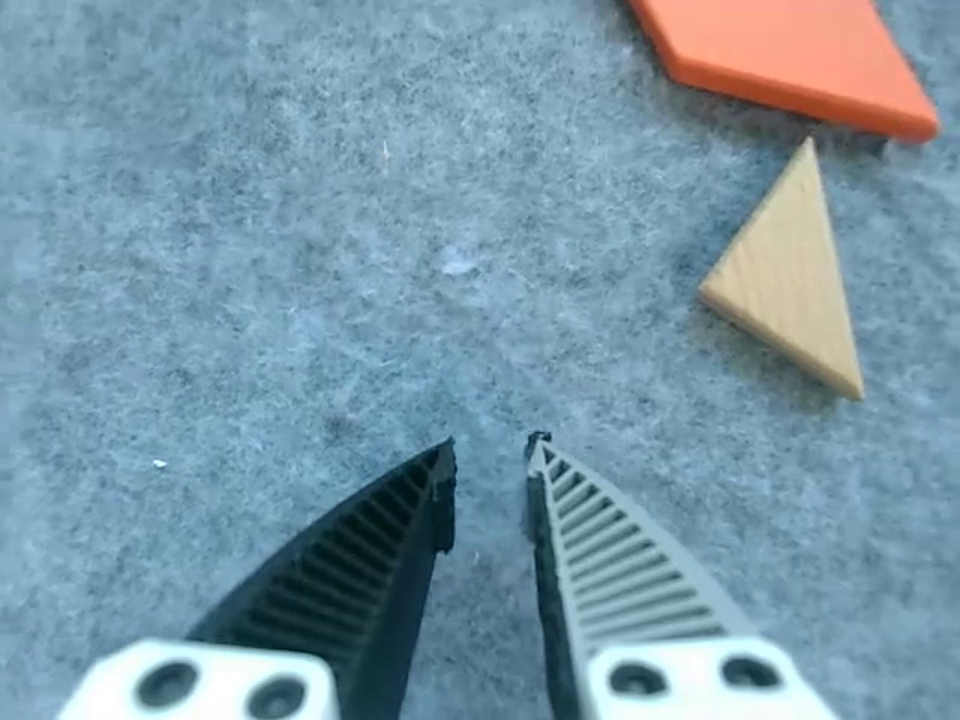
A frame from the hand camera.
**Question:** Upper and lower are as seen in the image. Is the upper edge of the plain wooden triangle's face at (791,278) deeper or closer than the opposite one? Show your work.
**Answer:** Normal (right, down, forward): (-0.12, -0.07, -0.99)
Result: deeper

